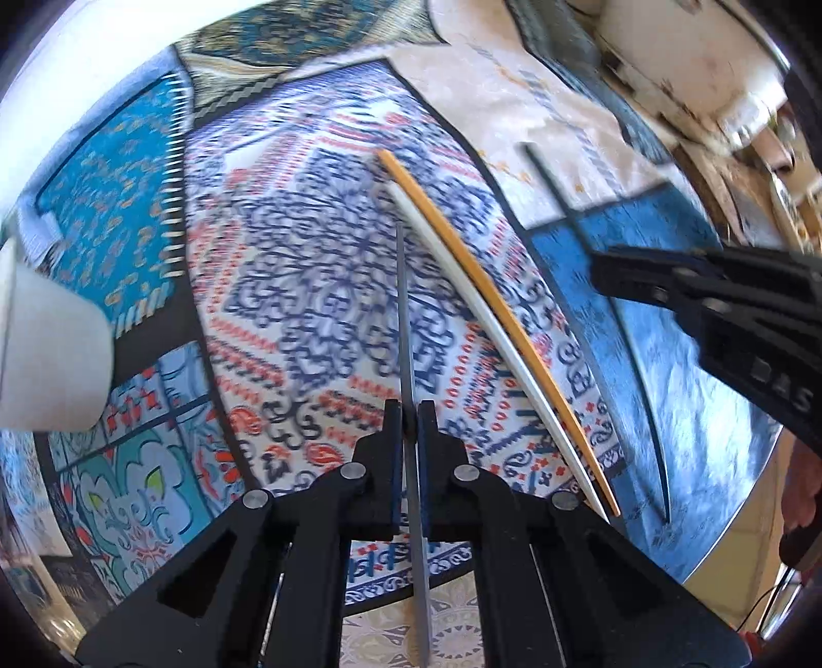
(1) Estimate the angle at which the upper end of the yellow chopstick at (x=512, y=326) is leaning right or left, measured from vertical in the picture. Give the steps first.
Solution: Ends: upper (x=379, y=150); lower (x=618, y=516)
Result: 33° left
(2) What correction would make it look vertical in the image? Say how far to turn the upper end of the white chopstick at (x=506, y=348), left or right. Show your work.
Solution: Ends: upper (x=388, y=183); lower (x=604, y=522)
Result: Turn it 33° right
